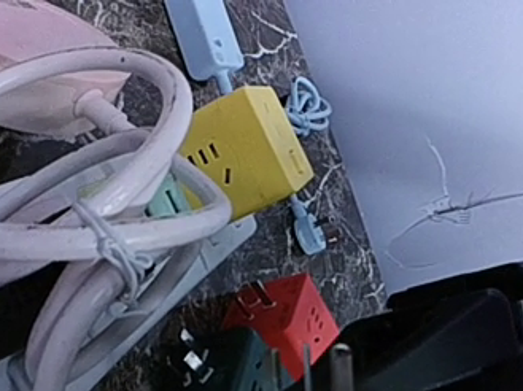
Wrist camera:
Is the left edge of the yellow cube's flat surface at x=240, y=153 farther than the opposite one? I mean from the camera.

Yep.

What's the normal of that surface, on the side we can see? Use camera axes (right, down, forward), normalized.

(-0.33, 0.06, -0.94)

